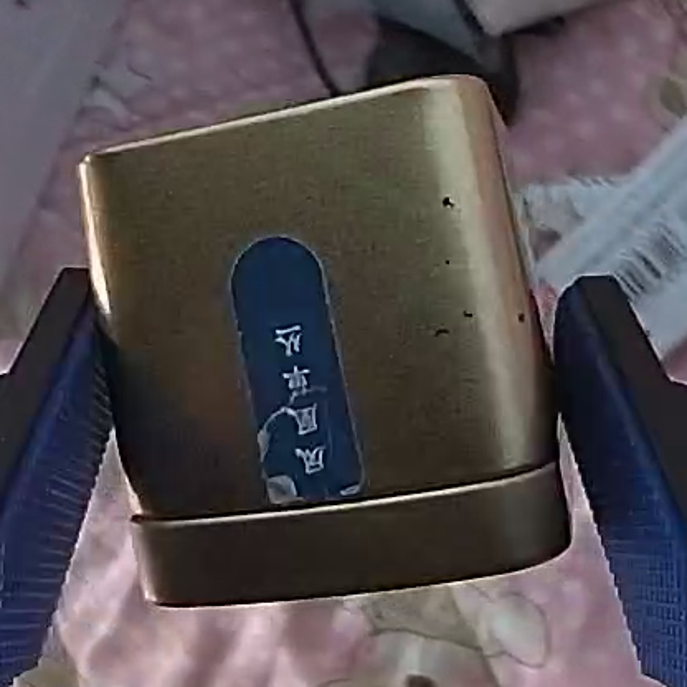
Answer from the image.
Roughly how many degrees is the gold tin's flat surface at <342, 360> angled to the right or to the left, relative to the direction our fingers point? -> 12° left
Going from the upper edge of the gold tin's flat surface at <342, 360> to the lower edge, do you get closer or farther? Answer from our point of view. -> Farther
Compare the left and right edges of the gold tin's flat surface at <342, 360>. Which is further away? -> Left
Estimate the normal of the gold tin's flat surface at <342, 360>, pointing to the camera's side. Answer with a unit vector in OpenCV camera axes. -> (-0.18, 0.13, -0.97)
